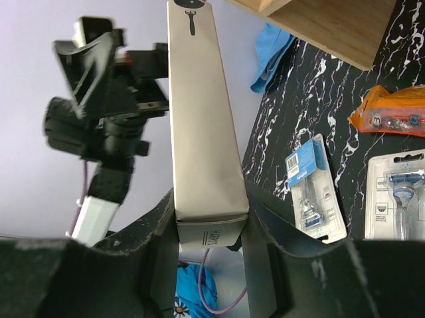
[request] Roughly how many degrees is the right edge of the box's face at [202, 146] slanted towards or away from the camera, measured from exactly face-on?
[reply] 4° away
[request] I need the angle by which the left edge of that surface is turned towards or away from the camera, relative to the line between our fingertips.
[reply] 6° towards
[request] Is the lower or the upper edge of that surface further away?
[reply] Upper
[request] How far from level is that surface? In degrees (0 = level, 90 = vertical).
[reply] 72°
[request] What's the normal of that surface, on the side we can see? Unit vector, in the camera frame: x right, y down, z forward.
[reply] x=0.09, y=-0.49, z=-0.87
